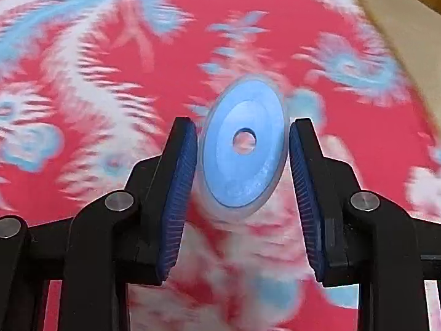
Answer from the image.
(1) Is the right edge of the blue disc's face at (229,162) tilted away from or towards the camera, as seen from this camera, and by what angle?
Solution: 8 degrees towards
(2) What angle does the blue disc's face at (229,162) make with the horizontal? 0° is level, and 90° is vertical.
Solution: 21 degrees
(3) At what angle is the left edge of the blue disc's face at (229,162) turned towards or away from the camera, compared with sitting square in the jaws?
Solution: 6 degrees away
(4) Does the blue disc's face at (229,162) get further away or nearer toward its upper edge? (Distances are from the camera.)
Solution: Further away
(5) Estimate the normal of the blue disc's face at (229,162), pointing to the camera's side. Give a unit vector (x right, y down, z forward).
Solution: (-0.15, -0.30, -0.94)
